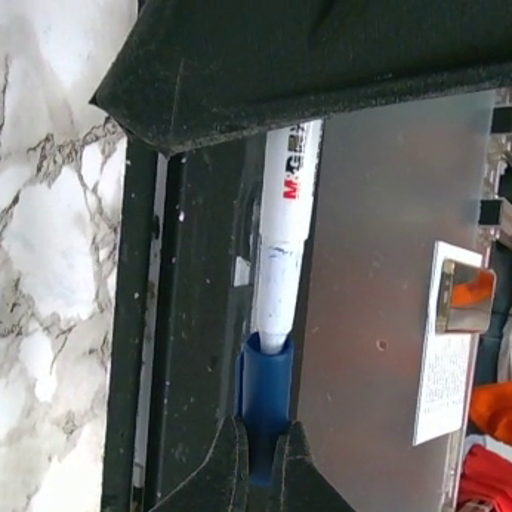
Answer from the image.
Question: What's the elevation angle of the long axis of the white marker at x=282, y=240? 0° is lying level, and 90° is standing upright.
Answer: 15°.

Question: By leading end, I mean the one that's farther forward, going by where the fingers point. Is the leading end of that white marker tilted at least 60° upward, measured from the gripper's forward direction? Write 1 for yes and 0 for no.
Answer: 1

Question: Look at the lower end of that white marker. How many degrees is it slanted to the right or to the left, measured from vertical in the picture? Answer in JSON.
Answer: {"direction": "left", "degrees": 7}

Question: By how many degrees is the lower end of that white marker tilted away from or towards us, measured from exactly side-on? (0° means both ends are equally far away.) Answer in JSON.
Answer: {"direction": "away", "degrees": 20}

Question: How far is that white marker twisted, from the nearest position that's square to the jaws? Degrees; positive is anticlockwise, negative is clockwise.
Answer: -8

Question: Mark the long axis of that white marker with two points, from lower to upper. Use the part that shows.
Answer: x=269, y=354 and x=296, y=118

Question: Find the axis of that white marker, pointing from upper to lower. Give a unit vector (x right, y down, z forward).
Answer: (-0.09, 0.93, 0.36)

